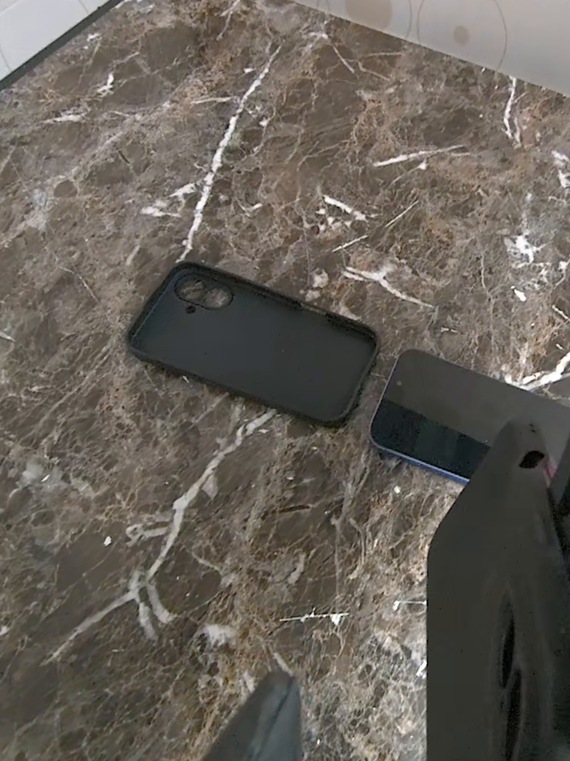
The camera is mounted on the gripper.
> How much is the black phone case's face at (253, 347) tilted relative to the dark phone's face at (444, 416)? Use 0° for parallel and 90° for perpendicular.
3°.
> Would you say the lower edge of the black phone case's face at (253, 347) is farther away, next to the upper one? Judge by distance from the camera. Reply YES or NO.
NO
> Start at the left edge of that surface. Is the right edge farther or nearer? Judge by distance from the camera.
Nearer.
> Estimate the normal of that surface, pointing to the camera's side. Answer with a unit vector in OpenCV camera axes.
[-0.12, -0.53, -0.84]
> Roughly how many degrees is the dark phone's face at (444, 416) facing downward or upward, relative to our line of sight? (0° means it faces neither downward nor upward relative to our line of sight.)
27° upward.
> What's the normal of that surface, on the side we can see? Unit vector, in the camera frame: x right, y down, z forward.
[-0.08, -0.49, -0.87]
